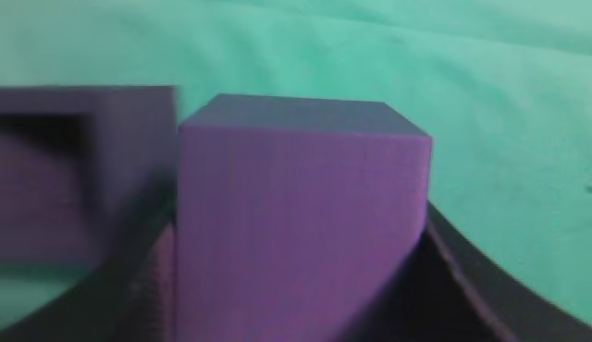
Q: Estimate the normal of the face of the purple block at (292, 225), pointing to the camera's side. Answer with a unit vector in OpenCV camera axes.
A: [0.01, 0.27, -0.96]
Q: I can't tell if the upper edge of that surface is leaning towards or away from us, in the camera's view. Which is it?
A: Towards
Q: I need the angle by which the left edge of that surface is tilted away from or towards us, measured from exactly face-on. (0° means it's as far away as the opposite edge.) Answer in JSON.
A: {"direction": "none", "degrees": 0}
